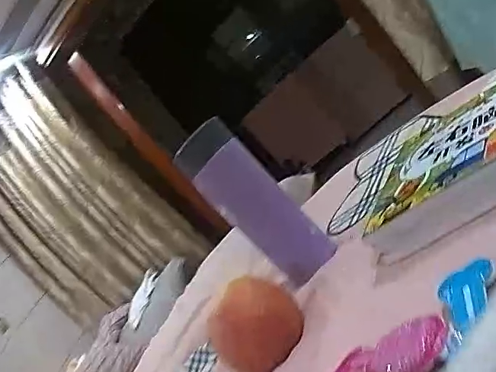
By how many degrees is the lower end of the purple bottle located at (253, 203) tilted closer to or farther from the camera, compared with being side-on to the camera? 2° farther
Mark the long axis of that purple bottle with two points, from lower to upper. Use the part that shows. (319, 270) and (192, 134)
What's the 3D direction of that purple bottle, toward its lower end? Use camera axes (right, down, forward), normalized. [0.70, 0.71, 0.00]
